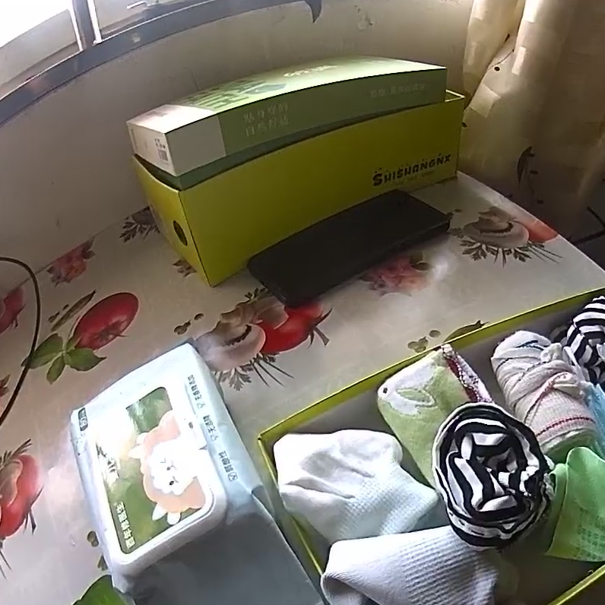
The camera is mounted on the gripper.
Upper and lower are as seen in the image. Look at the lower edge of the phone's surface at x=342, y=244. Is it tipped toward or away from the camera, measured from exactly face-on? Toward
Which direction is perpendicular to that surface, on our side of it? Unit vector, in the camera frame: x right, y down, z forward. (-0.17, -0.70, -0.69)
